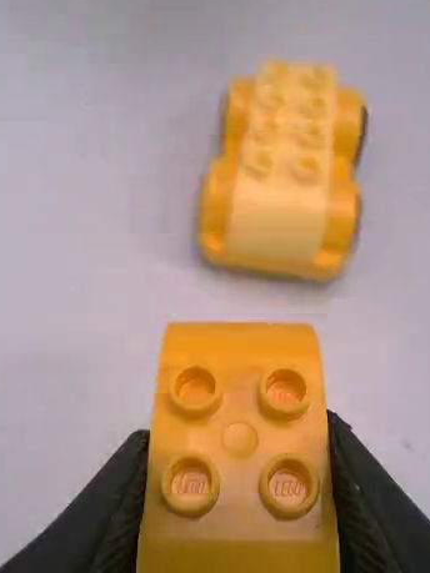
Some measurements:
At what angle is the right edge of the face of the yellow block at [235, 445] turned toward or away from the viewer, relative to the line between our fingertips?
Away by 1°
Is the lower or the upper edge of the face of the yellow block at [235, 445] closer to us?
Lower
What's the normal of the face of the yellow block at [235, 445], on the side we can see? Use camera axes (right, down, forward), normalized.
(-0.02, -0.55, -0.84)
